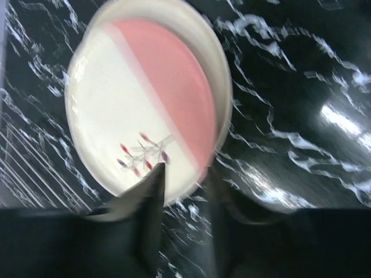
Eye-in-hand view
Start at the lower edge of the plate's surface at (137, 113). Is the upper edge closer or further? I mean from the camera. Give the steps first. Normal (right, down, forward): x=-0.46, y=0.24, z=-0.85
Result: closer
